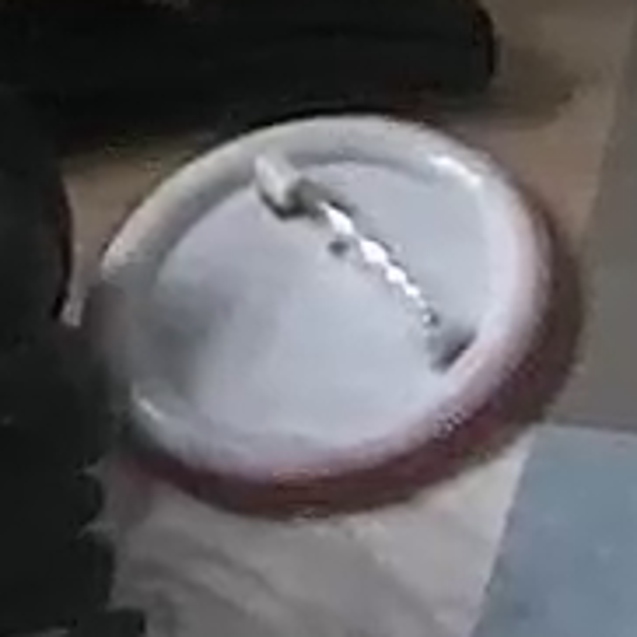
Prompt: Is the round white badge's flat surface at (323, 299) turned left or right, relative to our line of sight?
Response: Left

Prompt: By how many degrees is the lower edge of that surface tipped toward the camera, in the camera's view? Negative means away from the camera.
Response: 31

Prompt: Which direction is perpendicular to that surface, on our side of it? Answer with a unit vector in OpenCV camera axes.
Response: (-0.25, -0.49, -0.83)

